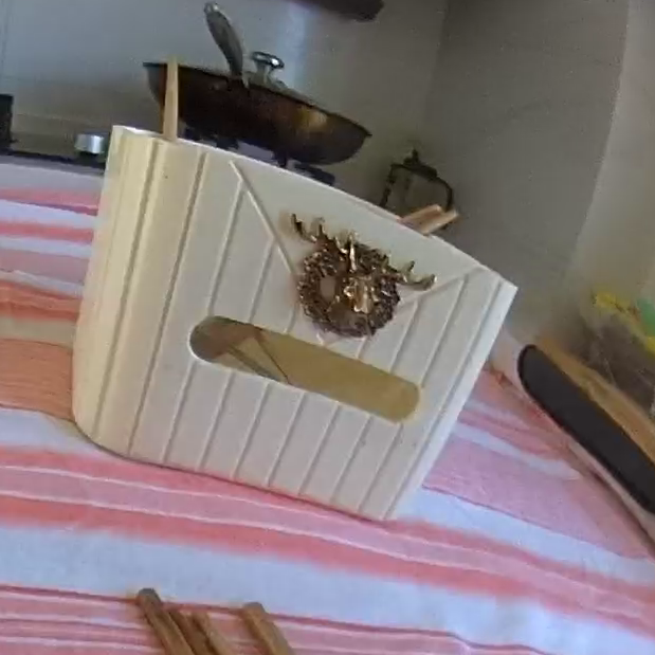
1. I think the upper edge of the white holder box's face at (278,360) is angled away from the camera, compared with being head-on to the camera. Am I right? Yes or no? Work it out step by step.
Normal (right, down, forward): (0.28, 0.34, -0.90)
Result: No.
